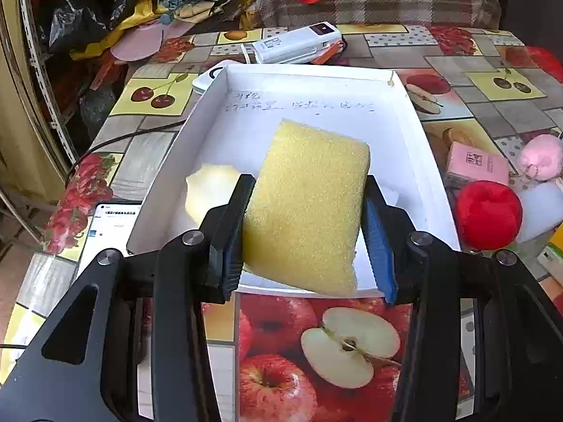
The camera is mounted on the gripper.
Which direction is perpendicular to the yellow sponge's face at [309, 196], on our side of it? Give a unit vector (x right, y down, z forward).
(0.03, -0.26, -0.97)
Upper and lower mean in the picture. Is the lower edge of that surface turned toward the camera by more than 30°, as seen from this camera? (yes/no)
no
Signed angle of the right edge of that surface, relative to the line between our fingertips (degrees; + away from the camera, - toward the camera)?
5
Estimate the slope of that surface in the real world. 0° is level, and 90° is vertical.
21°
